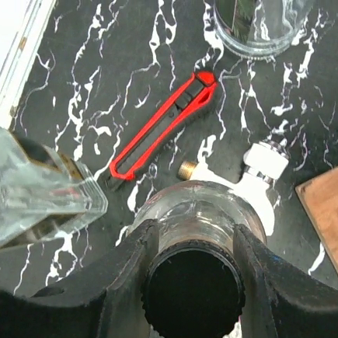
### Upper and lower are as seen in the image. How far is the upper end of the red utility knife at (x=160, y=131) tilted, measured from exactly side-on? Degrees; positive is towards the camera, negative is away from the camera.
-3

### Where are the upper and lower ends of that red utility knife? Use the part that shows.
(x=214, y=75) and (x=106, y=186)

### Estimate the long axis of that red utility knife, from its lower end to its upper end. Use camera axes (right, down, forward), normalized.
[0.69, -0.72, 0.00]

